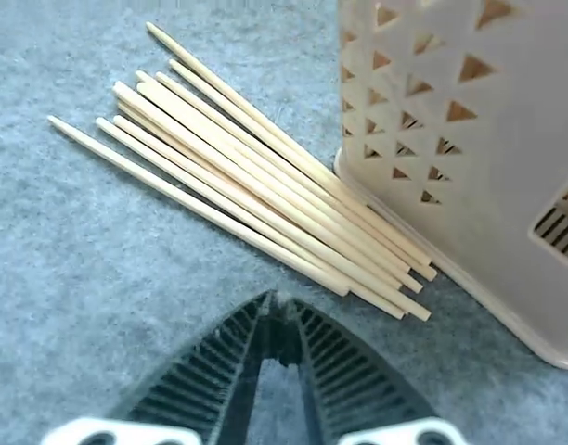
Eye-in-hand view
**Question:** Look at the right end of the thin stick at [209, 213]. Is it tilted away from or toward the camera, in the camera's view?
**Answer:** toward the camera

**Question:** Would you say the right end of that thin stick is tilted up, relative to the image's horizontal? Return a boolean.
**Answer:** false

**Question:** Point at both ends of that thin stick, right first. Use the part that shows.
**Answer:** [346, 292] and [47, 119]

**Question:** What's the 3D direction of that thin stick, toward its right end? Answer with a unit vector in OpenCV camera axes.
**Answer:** x=0.82, y=0.45, z=-0.36

